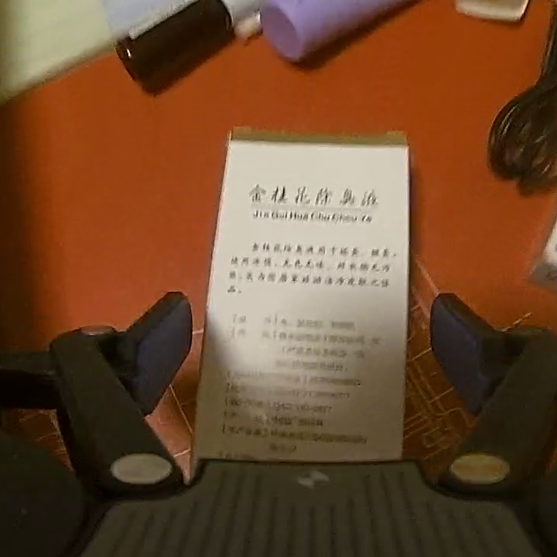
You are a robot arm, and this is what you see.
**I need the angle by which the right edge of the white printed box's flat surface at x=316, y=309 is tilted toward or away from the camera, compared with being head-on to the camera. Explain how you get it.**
Normal (right, down, forward): x=-0.10, y=-0.24, z=-0.97
Result: Toward by 2 degrees

